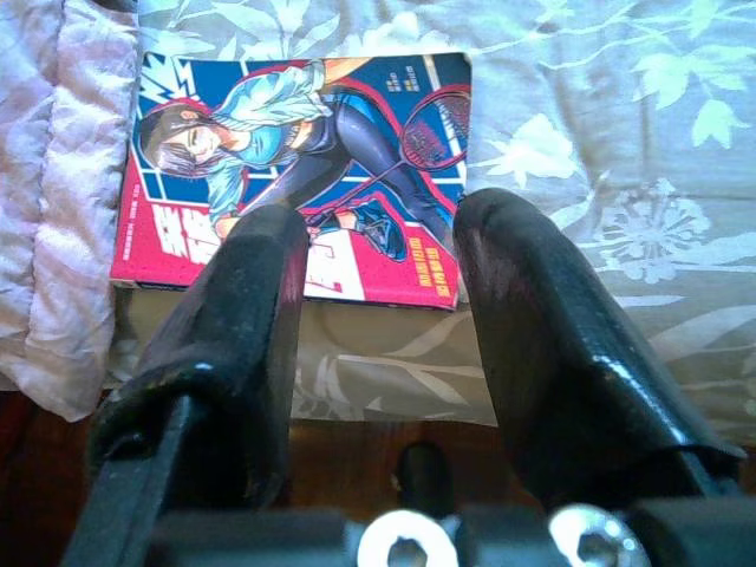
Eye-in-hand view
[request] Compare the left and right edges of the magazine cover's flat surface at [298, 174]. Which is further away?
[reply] the left edge
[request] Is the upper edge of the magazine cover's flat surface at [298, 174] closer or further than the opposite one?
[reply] further
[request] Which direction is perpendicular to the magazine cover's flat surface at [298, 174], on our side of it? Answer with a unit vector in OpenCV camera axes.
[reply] x=-0.10, y=-0.13, z=-0.99
